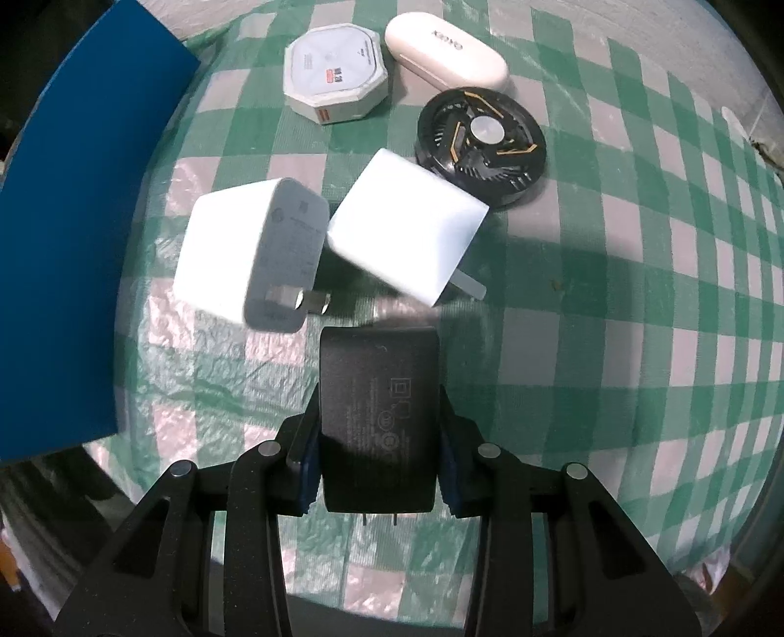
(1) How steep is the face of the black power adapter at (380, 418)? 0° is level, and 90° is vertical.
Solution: 6°
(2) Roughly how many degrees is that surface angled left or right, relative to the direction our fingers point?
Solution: Left by 2°
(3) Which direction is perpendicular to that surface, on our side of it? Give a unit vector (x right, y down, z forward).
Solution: (0.02, -0.11, -0.99)
